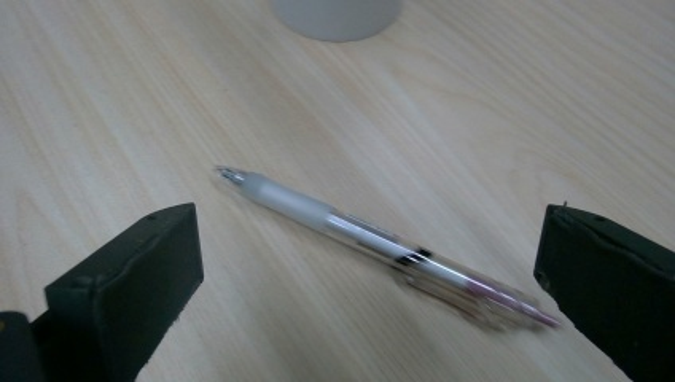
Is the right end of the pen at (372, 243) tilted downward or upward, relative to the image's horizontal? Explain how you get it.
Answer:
Ends: right (554, 333); left (216, 166)
Result: Down.
